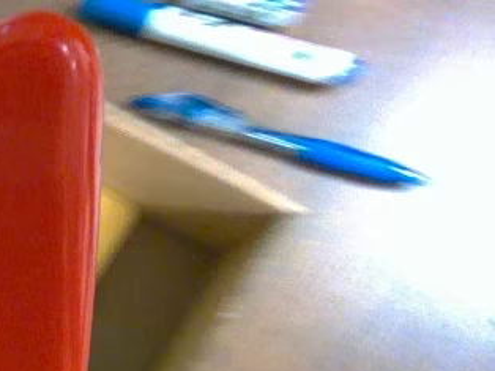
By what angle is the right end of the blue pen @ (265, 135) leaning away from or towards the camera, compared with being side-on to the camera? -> Away from the camera by 7°
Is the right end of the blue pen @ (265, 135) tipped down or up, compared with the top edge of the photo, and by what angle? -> Down by 18°
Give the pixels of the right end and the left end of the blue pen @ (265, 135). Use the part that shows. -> (423, 187) and (133, 92)
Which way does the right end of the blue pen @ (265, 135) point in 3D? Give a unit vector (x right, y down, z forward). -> x=0.92, y=0.38, z=0.12
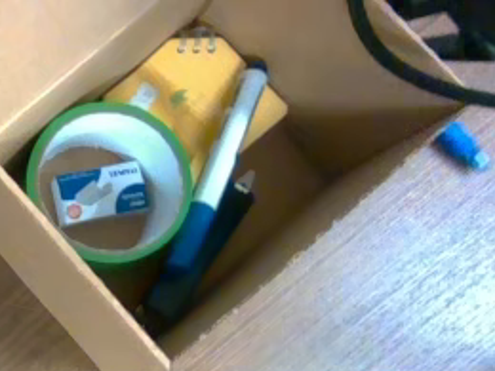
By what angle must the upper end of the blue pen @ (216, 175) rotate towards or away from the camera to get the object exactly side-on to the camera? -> Turn it towards the camera by 31°
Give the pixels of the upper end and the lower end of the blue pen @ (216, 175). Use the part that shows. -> (261, 61) and (175, 276)
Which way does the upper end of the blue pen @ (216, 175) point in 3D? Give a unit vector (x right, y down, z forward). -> x=0.26, y=-0.82, z=0.50
